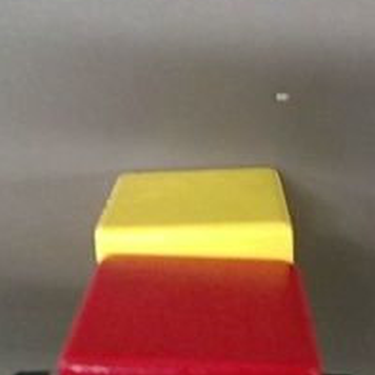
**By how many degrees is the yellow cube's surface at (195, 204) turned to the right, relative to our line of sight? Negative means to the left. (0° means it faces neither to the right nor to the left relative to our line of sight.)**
-4

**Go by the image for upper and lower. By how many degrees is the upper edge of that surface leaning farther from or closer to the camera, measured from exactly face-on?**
Farther by 70°.

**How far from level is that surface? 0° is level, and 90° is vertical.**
89°.

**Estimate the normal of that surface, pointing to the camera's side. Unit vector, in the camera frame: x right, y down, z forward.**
(-0.03, -0.95, -0.32)

